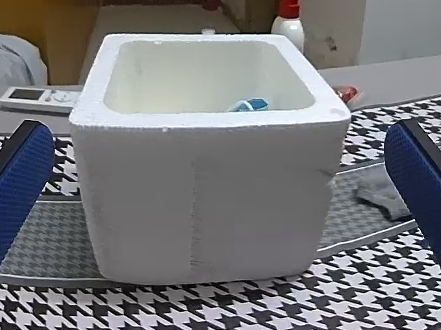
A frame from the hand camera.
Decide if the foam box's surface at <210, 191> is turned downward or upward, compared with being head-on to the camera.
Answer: Downward
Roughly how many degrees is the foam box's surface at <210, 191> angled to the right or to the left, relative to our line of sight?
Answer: To the right by 8 degrees
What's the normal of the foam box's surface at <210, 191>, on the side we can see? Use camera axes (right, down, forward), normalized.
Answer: (0.13, 0.60, -0.79)
